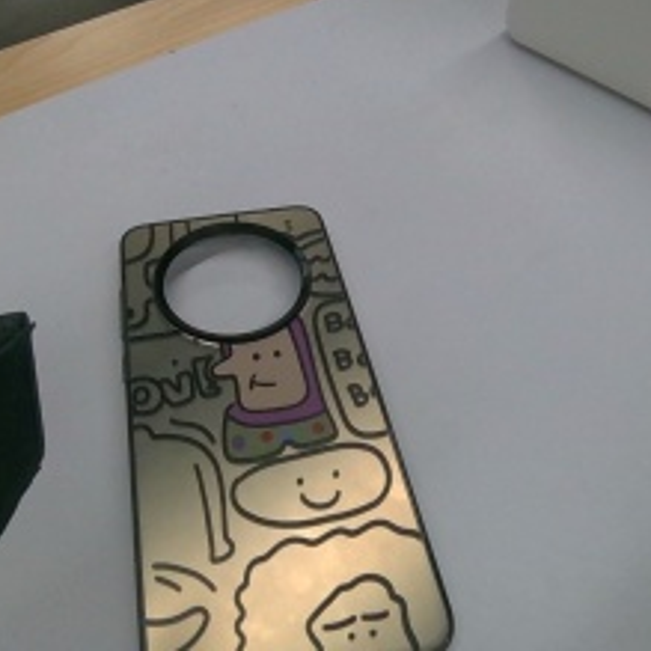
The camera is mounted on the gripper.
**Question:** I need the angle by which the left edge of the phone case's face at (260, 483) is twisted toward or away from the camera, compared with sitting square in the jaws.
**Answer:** 0 deg

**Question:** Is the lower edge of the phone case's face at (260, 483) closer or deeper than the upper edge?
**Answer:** Closer

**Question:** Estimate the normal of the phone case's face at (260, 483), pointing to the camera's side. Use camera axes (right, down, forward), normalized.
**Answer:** [0.05, -0.59, -0.80]

